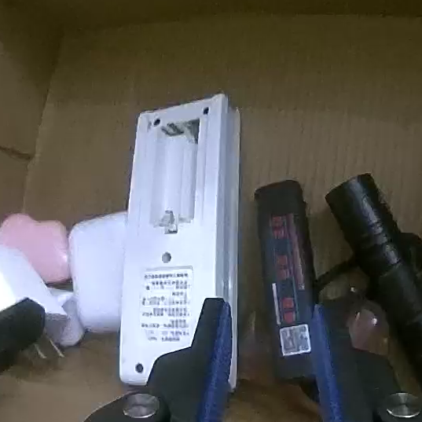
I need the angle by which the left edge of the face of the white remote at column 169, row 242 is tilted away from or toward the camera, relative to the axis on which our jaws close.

21 degrees away from the camera

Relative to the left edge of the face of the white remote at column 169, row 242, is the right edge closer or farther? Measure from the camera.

Closer

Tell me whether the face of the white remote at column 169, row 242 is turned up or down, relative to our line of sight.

Up

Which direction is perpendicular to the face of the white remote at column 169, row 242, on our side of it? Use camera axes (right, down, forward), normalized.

[-0.47, -0.30, -0.83]

